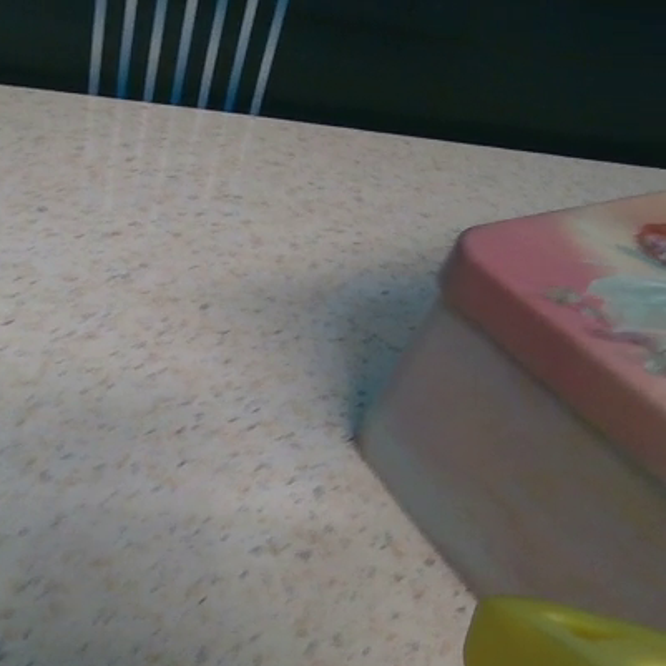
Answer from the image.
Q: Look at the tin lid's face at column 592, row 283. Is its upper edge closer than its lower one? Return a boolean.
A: false
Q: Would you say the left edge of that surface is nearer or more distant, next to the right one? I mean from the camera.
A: nearer
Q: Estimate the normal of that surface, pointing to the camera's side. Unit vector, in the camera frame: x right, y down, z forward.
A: (0.31, -0.74, -0.60)
